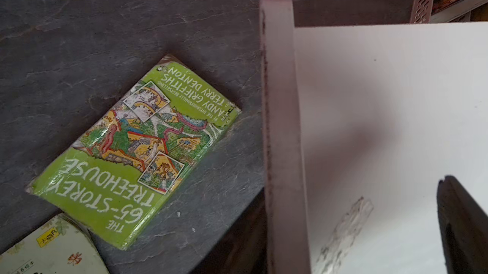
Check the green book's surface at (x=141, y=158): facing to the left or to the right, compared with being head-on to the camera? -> Left
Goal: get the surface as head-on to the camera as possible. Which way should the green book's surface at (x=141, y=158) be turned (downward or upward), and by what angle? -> Turn it 3 degrees up
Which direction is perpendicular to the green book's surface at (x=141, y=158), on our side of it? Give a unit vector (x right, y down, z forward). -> (-0.10, 0.02, -0.99)
